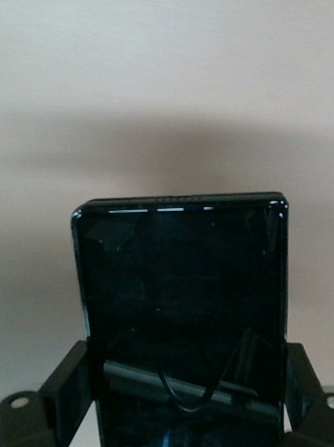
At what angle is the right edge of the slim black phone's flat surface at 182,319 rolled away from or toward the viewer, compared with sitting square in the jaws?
2 deg away from the viewer

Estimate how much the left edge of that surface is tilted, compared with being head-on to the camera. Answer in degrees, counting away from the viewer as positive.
3

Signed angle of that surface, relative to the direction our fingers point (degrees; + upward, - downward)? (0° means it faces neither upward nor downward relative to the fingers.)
-9

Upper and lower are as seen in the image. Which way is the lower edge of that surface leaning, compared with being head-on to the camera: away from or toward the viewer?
Away from the viewer

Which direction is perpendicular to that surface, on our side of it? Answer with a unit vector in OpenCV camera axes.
[-0.08, 0.28, -0.96]

